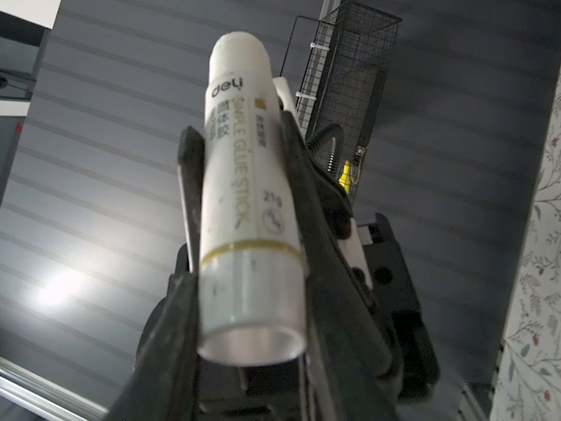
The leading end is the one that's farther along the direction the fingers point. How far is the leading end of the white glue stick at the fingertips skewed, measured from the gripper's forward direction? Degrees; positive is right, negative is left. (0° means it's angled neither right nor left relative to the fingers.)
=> -4
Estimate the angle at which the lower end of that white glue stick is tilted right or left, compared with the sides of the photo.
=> right by 3 degrees
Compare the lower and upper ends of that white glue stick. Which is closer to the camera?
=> lower
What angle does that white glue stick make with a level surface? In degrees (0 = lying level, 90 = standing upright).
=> 22 degrees
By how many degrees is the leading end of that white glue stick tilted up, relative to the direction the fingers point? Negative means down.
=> 19
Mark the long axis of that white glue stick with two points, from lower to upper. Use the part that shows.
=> column 256, row 365 and column 237, row 32
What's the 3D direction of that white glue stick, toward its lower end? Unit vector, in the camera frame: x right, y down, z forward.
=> x=0.11, y=0.90, z=-0.43
